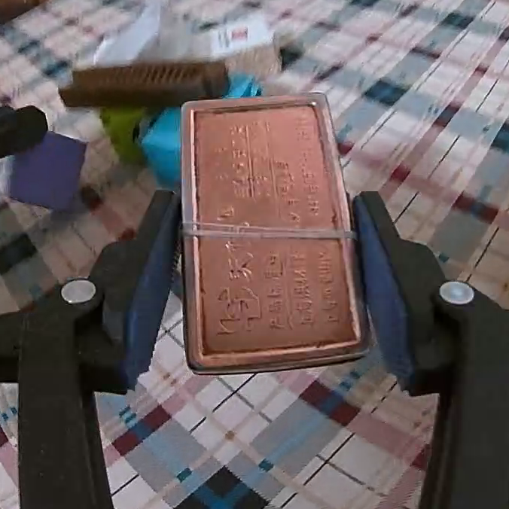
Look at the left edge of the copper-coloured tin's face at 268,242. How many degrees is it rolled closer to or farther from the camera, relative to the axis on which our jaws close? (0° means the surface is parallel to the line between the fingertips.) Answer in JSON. {"direction": "farther", "degrees": 1}
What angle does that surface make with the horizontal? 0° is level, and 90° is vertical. 19 degrees
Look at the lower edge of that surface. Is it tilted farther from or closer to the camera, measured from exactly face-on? closer
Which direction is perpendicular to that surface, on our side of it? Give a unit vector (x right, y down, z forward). (-0.03, -0.30, -0.95)
